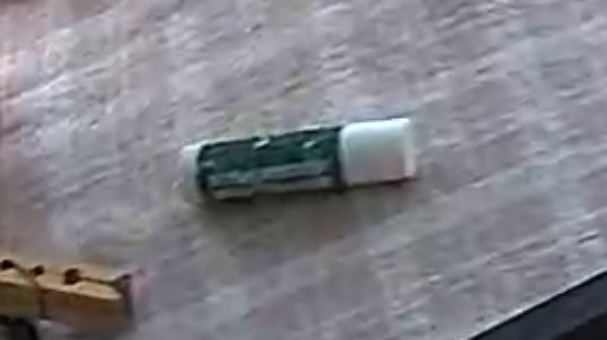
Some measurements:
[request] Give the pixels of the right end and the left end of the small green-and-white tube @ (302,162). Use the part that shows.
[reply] (417,147) and (189,178)
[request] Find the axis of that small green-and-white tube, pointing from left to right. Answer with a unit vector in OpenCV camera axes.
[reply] (0.94, -0.10, -0.32)
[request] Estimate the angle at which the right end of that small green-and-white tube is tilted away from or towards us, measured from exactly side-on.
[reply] 19° towards.
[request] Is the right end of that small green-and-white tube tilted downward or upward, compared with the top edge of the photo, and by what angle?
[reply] 8° up.
